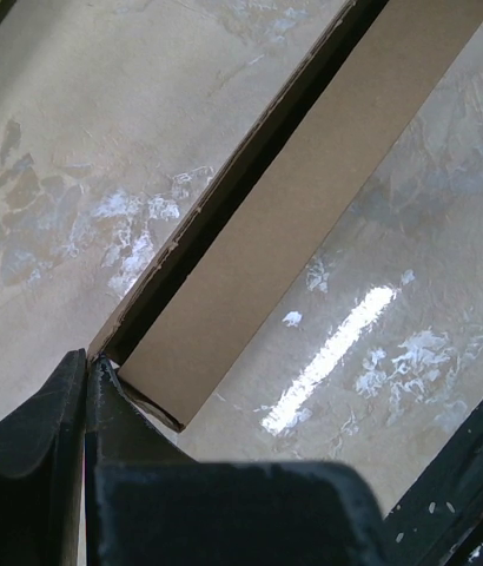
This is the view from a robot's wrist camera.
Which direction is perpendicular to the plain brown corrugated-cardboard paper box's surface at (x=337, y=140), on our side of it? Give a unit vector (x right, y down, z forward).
(0.18, -0.03, -0.98)
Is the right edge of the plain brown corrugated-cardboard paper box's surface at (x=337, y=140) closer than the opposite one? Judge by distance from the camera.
no
